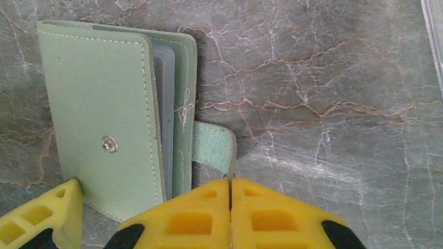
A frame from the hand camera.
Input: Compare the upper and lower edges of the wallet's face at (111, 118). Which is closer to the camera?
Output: Upper
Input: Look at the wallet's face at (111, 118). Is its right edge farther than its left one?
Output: No
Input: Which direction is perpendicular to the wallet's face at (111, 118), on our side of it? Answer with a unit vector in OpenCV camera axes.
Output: (-0.43, 0.41, -0.80)
